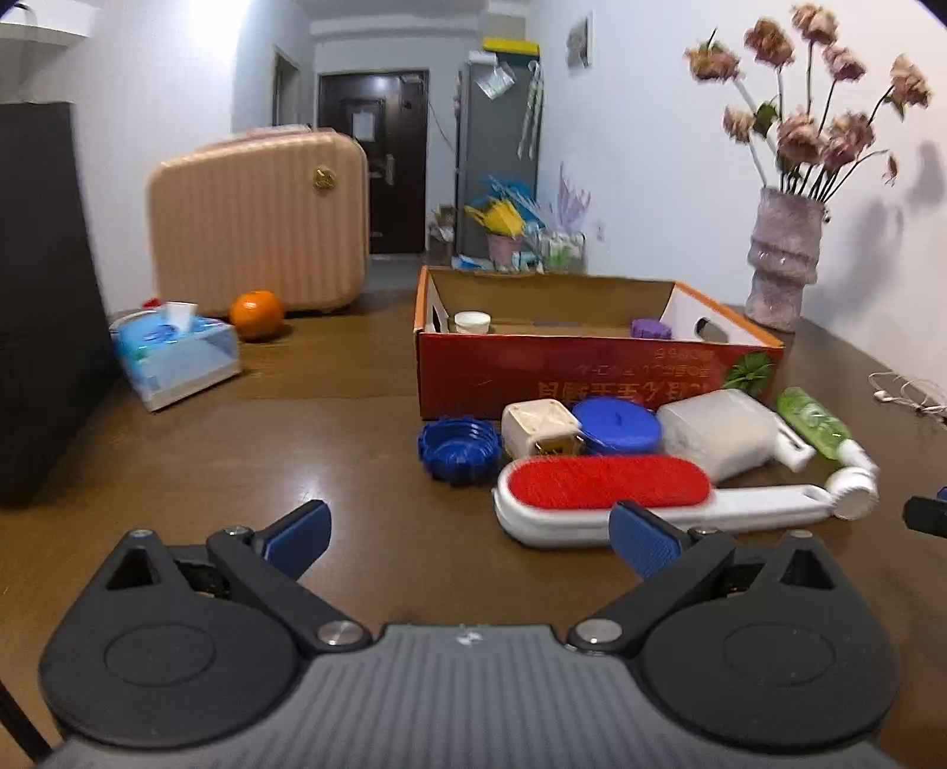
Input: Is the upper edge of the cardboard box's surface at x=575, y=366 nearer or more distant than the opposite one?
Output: Nearer
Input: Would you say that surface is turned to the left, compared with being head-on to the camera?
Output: Nope
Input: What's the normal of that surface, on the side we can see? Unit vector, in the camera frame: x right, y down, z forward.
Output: (0.08, 0.46, -0.88)
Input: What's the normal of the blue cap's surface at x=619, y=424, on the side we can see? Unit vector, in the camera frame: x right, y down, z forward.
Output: (0.03, -0.88, -0.47)
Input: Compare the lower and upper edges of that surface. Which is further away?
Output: The upper edge
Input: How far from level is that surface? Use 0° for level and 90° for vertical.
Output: 1 degree
